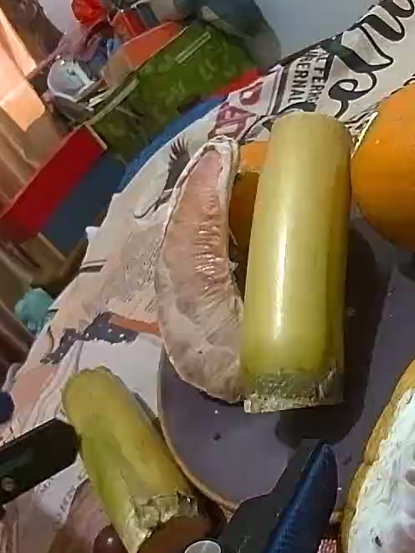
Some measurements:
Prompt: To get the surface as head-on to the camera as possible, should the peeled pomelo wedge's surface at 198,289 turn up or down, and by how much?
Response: Turn it 6 deg down.

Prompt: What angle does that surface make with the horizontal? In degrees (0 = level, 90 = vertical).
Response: 42 deg.

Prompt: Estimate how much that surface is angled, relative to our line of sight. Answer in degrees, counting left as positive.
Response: 30

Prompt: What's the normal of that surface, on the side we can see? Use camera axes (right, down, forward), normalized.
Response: x=-0.48, y=-0.11, z=-0.87

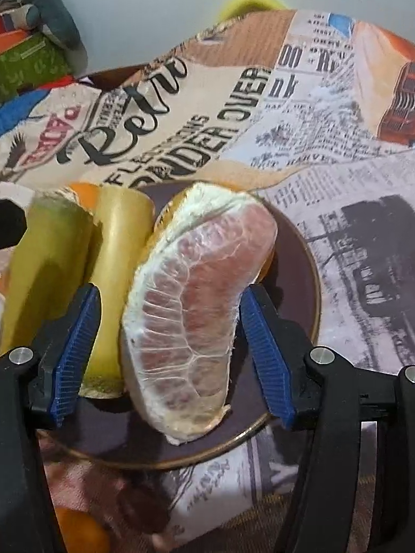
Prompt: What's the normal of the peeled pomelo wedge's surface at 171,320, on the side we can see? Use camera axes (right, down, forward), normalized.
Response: x=0.07, y=0.02, z=-1.00

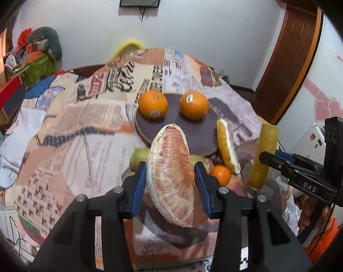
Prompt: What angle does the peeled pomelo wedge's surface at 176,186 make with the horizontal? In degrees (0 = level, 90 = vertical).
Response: 11 deg.

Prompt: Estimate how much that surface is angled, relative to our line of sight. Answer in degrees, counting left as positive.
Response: -11

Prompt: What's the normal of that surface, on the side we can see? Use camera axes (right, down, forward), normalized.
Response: x=0.15, y=-0.52, z=-0.84

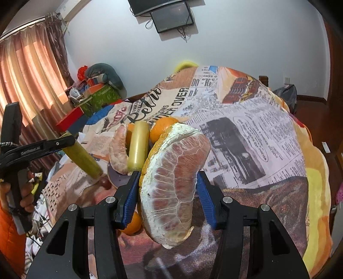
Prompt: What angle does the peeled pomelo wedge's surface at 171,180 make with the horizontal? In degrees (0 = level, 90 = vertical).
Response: 50 deg.

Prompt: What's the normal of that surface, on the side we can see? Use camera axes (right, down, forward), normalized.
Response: x=0.41, y=-0.29, z=-0.87

